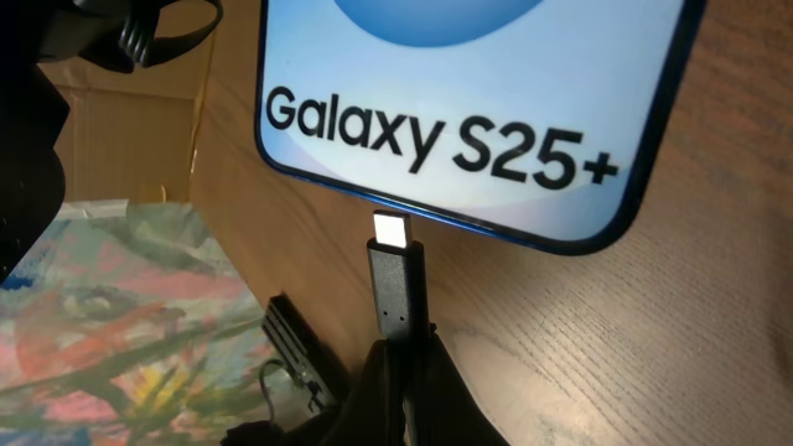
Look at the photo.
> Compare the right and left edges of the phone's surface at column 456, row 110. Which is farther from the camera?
Left
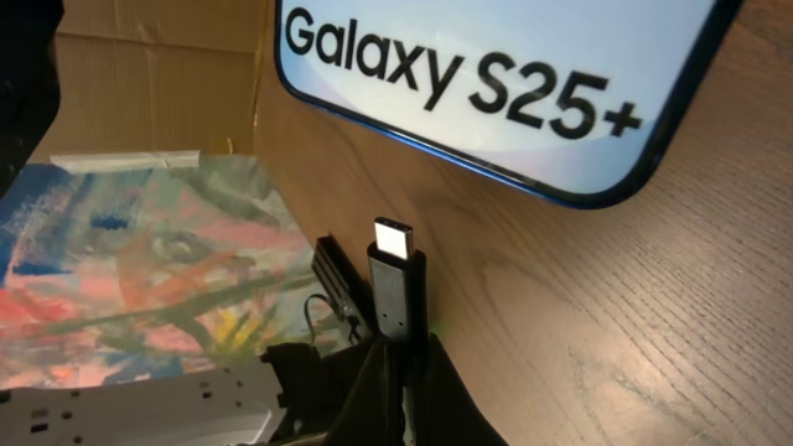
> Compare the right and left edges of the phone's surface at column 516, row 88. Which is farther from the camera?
Left
